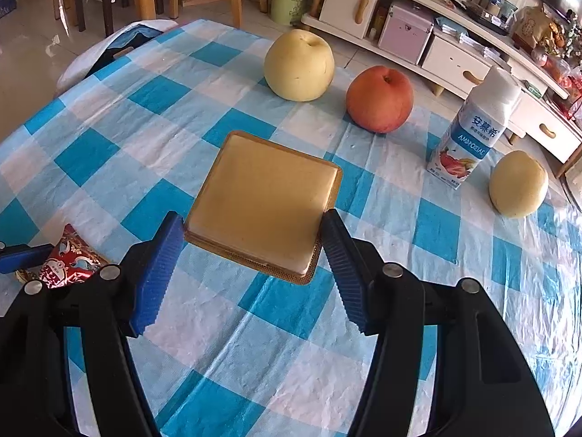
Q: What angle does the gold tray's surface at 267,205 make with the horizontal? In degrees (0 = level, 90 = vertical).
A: 13°
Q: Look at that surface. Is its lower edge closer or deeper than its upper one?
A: Closer
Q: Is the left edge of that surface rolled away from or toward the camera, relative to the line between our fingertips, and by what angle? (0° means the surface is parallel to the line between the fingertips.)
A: 0°
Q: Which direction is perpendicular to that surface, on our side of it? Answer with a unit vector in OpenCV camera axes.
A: x=0.12, y=-0.24, z=-0.96
